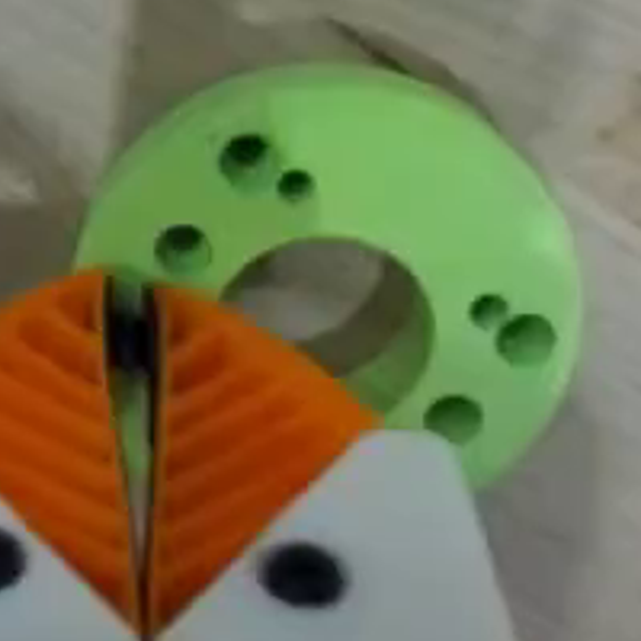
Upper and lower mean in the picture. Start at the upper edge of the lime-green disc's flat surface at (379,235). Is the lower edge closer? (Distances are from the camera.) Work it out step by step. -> Normal (right, down, forward): x=0.12, y=0.43, z=-0.89
Result: nope
